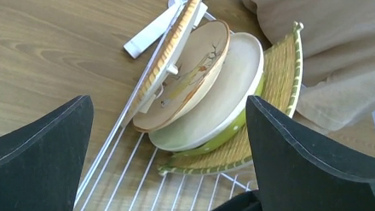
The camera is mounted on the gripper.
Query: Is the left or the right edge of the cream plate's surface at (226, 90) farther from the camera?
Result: The left edge.
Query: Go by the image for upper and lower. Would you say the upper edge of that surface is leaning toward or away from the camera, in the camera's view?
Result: Away from the camera.
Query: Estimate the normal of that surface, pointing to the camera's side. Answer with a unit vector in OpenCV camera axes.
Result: x=-0.63, y=-0.59, z=-0.51
